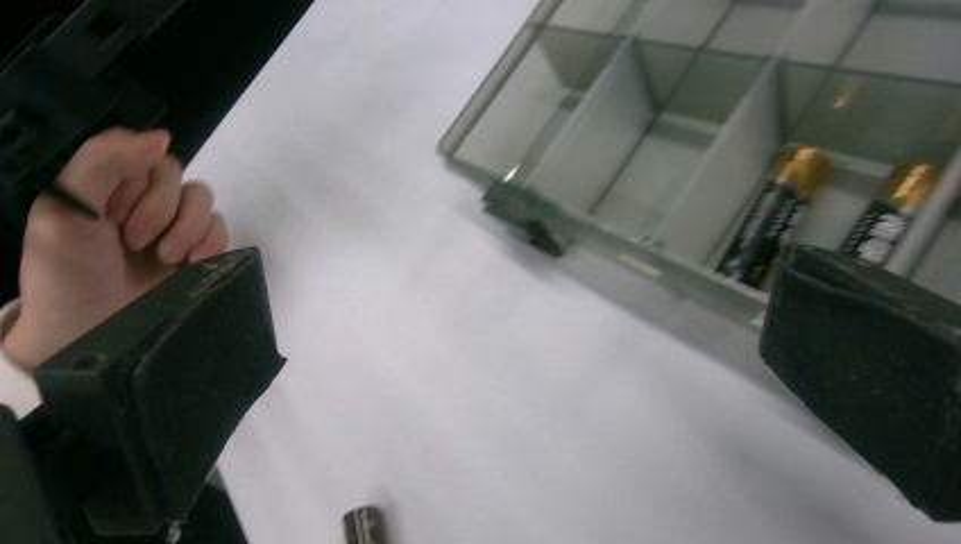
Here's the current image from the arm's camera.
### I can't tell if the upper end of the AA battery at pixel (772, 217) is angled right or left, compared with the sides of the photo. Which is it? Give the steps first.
Ends: upper (813, 148); lower (736, 281)
Result: right

